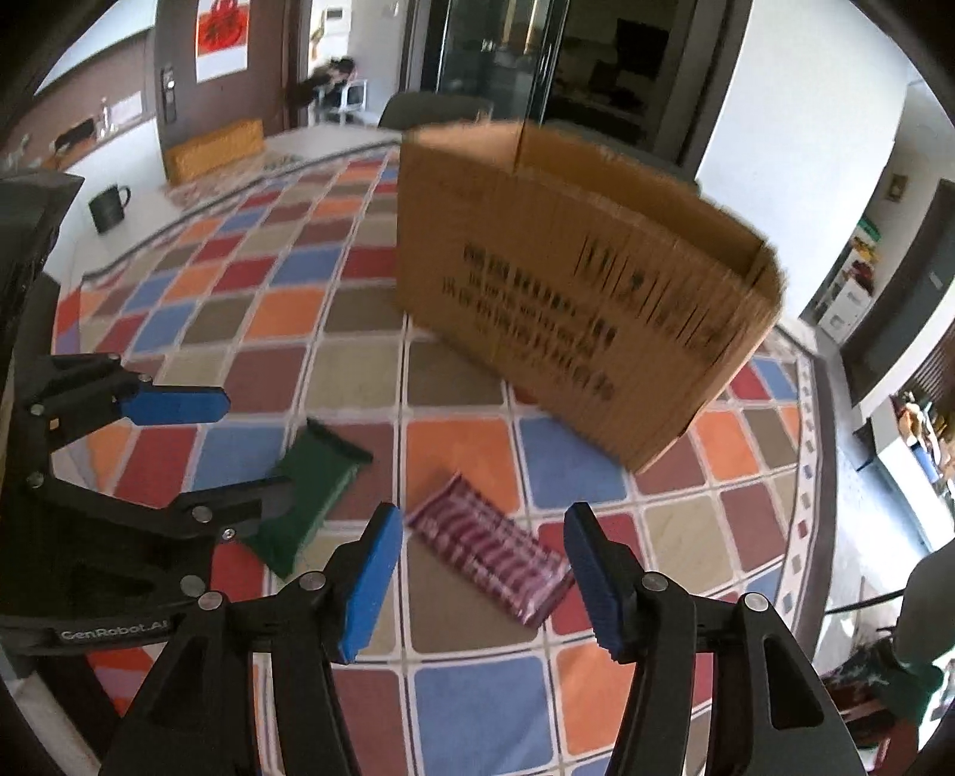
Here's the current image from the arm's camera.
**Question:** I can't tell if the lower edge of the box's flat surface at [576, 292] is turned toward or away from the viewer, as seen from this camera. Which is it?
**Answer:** Away.

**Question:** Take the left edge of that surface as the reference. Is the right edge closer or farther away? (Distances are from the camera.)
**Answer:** Closer.

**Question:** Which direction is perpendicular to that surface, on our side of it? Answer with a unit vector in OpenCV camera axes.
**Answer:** [-0.64, 0.56, -0.53]

